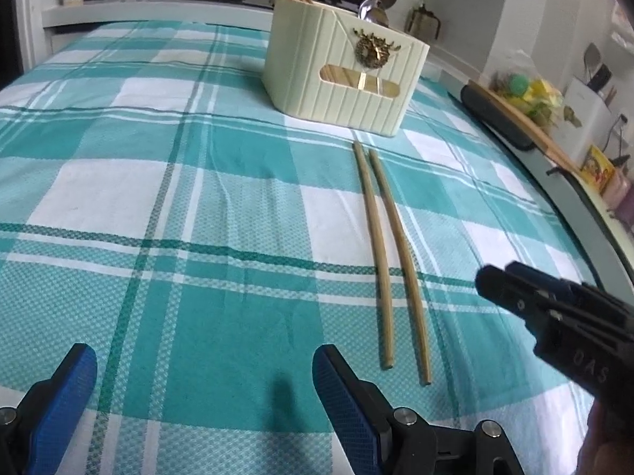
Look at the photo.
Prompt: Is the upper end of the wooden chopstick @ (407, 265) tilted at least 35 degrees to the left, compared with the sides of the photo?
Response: no

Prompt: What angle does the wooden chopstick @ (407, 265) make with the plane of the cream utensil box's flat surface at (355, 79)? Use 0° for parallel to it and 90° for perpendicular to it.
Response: 77 degrees

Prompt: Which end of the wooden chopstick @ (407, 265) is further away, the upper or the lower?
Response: the upper end

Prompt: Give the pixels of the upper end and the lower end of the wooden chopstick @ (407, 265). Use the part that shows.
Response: (370, 149) and (427, 384)

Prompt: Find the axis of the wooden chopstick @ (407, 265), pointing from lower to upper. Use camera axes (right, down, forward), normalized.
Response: x=-0.03, y=-0.69, z=0.72

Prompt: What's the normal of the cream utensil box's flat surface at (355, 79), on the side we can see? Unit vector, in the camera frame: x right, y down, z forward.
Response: x=0.23, y=0.73, z=-0.65

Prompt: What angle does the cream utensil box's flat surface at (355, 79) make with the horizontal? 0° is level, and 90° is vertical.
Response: 90 degrees

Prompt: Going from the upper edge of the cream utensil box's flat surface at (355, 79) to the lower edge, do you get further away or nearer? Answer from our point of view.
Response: further away

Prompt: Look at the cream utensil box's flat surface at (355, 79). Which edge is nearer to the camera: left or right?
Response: the left edge

